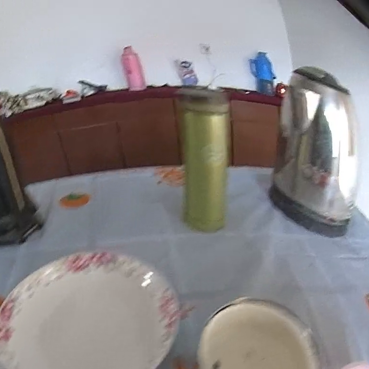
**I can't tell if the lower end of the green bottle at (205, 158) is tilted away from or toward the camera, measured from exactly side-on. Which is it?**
Away

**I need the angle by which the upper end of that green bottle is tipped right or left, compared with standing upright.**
0 degrees

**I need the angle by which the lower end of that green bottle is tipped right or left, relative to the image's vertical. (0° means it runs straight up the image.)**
2 degrees right

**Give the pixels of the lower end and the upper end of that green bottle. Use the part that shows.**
(204, 231) and (199, 87)

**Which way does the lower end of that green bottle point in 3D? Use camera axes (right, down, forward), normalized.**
x=-0.01, y=0.91, z=0.41

